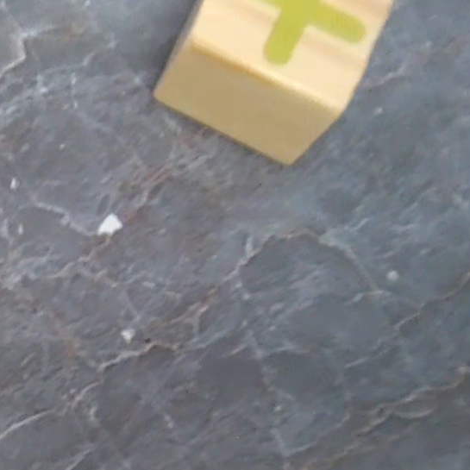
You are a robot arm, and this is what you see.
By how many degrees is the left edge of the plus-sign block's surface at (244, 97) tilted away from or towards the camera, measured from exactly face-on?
away by 16°
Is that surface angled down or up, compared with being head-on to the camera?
down
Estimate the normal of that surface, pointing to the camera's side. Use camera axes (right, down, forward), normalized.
(-0.24, 0.71, -0.67)
